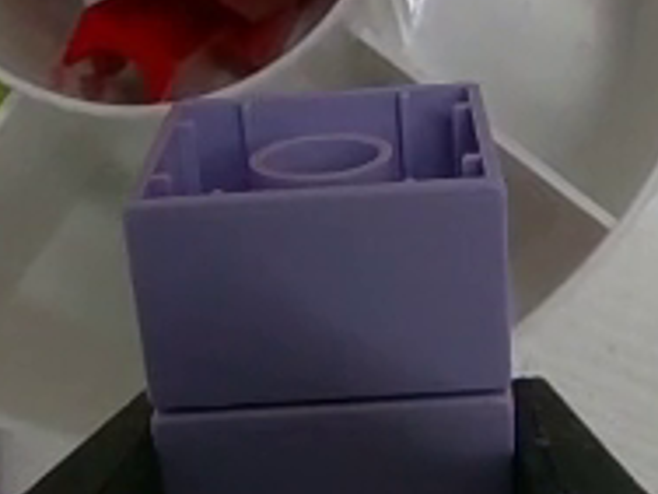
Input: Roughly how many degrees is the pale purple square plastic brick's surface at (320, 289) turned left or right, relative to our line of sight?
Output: 4 degrees left.
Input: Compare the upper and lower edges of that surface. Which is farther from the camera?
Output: Lower.
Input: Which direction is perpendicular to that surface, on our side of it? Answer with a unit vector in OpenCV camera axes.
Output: x=-0.06, y=0.38, z=-0.92
